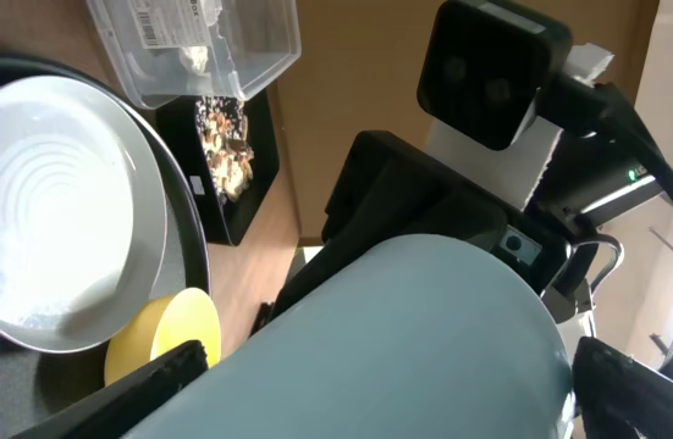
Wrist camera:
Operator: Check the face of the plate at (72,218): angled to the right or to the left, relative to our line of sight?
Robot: right
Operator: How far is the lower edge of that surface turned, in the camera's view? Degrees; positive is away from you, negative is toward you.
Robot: -2
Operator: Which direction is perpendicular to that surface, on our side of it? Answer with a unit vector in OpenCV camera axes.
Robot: (0.99, -0.03, -0.15)
